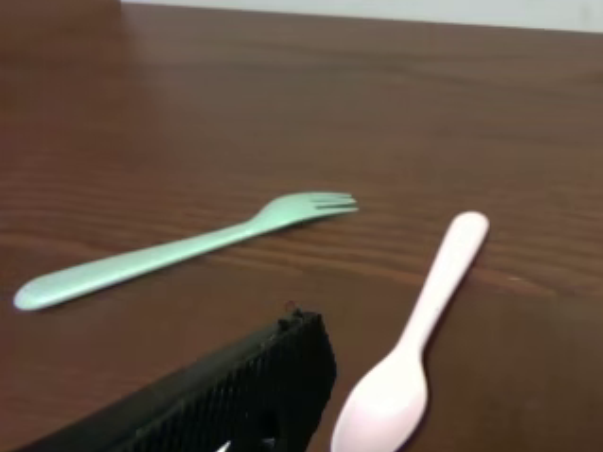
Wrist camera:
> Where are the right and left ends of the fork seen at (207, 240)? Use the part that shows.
(352, 192) and (14, 304)
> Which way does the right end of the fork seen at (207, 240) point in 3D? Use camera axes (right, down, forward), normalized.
[0.94, -0.33, 0.04]
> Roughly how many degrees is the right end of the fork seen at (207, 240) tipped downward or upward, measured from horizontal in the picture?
Up by 18°.
